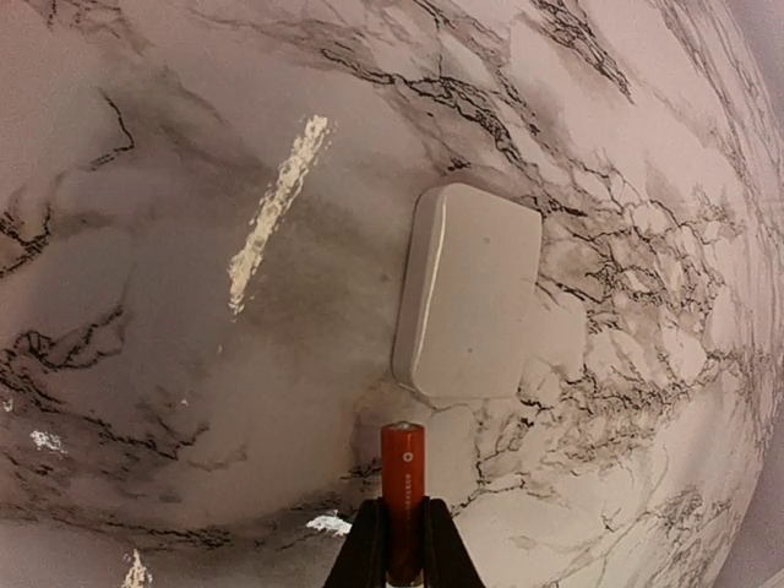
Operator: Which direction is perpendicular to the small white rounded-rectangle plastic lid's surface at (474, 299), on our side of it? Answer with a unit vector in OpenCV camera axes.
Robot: (0.43, 0.06, -0.90)
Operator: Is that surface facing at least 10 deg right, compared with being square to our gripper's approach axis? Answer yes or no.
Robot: Yes.
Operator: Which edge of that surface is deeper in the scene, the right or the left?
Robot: Right.
